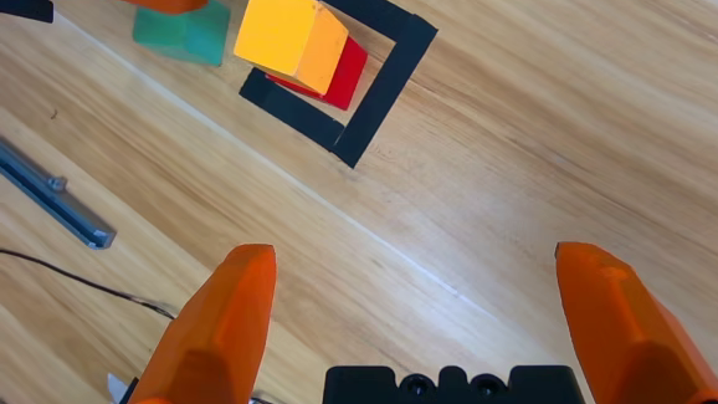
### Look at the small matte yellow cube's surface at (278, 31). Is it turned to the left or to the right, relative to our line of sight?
Left.

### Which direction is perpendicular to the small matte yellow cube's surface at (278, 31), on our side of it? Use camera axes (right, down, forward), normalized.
[-0.33, -0.01, -0.94]

